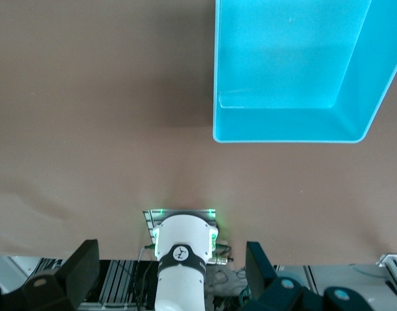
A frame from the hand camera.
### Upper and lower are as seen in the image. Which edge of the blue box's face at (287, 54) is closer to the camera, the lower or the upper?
Upper

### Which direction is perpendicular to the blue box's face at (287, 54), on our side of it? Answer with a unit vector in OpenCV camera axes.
[-0.03, 0.62, -0.79]

